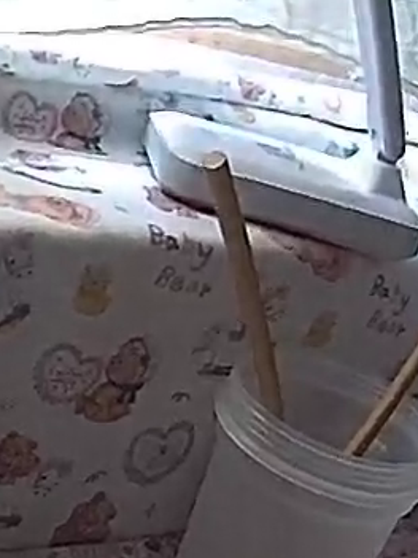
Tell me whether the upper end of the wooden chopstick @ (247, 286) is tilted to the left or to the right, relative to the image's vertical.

To the left

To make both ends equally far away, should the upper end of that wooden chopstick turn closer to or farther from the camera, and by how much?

Turn it farther from the camera by 43 deg

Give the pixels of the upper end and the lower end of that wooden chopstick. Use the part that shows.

(214, 155) and (274, 419)

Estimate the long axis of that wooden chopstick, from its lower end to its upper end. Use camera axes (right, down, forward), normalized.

(-0.21, -0.72, -0.66)

